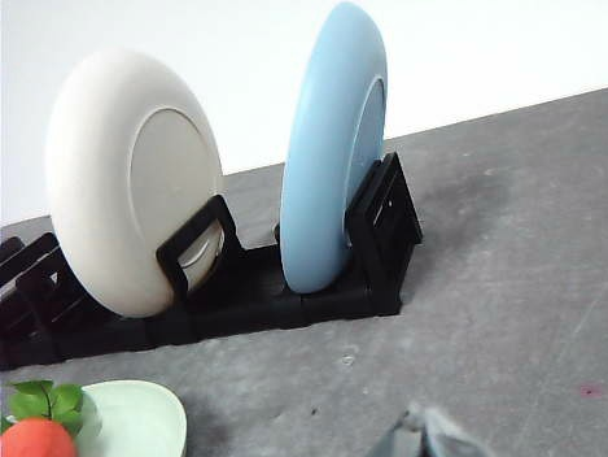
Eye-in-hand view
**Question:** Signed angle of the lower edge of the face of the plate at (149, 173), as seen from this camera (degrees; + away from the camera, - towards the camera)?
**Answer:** 2

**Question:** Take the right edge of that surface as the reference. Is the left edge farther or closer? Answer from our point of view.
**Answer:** Closer.

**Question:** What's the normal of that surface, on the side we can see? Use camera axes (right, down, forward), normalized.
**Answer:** (0.94, 0.06, -0.34)

